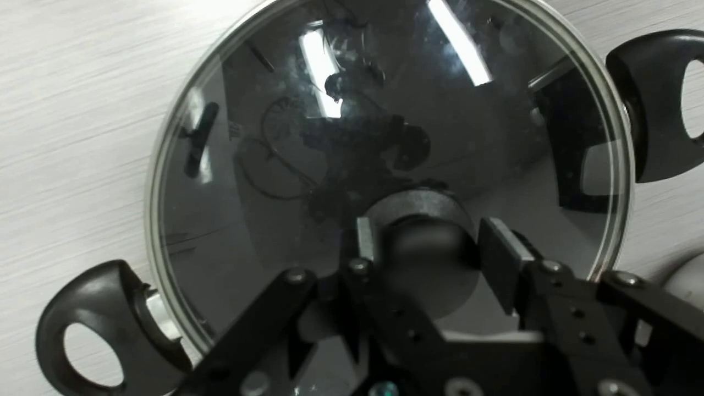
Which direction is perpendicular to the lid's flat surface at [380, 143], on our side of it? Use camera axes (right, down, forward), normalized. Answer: (0.08, 0.20, -0.98)
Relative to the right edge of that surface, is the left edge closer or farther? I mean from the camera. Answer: Closer
